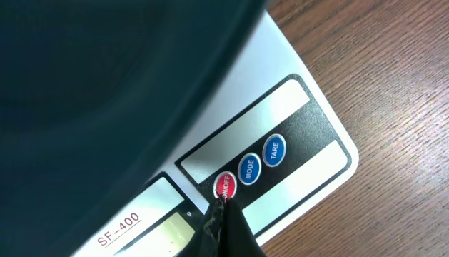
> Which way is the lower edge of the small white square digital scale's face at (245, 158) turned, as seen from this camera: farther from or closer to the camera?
Farther
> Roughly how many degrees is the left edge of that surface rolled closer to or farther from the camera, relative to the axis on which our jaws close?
6° closer
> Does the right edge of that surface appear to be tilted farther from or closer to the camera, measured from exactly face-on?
Farther
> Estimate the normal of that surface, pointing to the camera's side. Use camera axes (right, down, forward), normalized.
[0.09, 0.15, -0.98]
